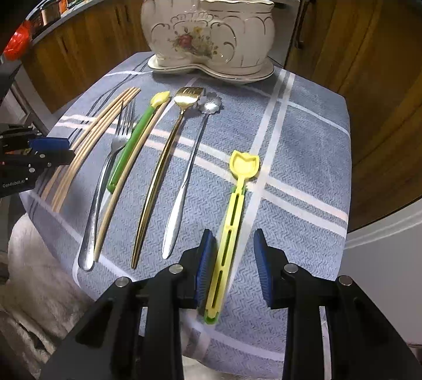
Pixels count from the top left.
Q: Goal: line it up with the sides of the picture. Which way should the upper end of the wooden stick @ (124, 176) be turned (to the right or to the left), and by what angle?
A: turn it left by 24 degrees
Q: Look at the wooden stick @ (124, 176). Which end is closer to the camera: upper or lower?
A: lower
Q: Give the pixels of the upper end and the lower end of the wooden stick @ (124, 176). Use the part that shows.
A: (169, 98) and (95, 261)
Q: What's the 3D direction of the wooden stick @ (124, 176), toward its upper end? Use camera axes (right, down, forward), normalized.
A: x=0.25, y=-0.89, z=0.39
